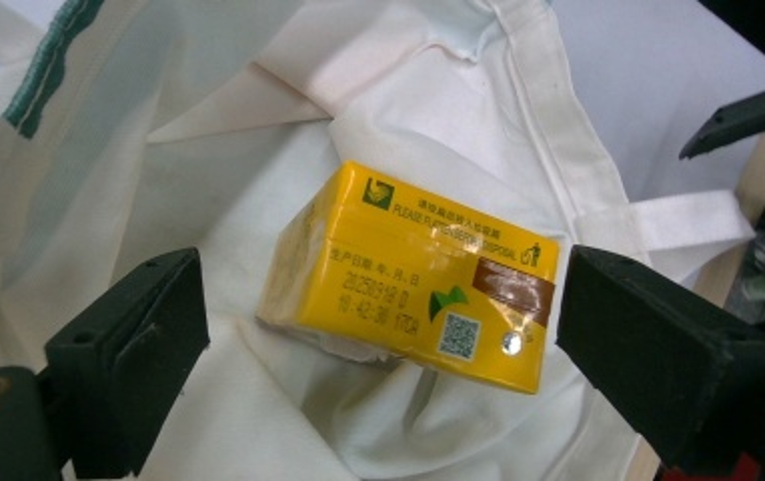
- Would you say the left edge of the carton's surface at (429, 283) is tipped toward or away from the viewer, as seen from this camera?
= toward
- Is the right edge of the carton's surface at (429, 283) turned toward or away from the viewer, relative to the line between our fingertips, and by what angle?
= away by 12 degrees
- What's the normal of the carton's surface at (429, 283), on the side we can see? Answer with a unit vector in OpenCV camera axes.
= x=0.29, y=-0.18, z=-0.94
